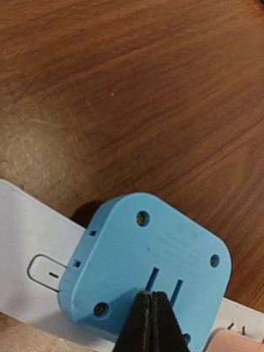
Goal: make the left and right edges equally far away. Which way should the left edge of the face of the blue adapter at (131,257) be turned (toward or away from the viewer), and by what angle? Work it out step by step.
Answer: Normal (right, down, forward): x=0.44, y=-0.12, z=-0.89
Result: turn it 26 degrees away from the viewer
